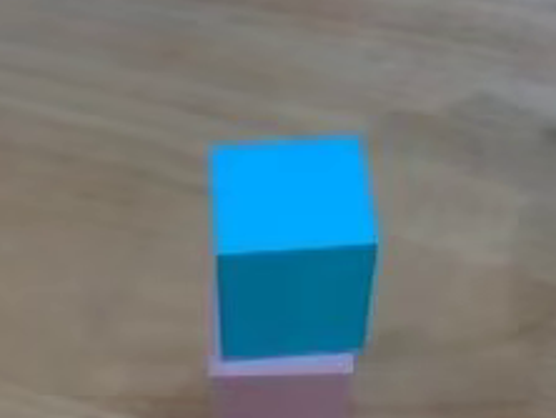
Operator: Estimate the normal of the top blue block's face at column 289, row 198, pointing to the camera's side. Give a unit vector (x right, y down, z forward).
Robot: [-0.01, -0.75, -0.66]
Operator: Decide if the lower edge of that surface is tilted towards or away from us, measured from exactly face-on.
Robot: towards
